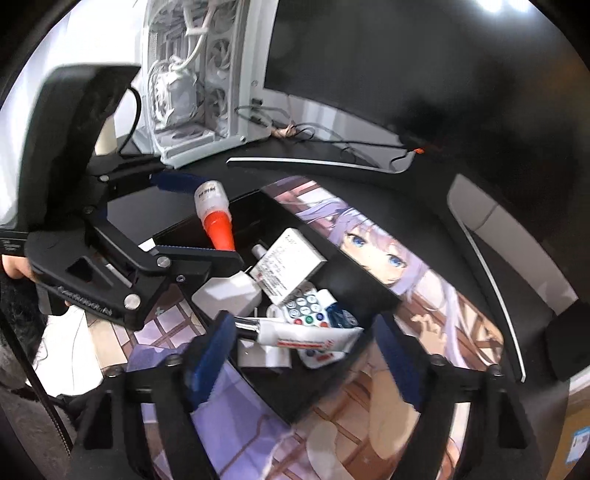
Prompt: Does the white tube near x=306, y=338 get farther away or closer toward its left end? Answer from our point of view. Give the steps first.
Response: Ends: left x=250, y=330; right x=362, y=342
Axis, right to left (right, down, forward): (-0.93, -0.25, -0.26)
Result: closer

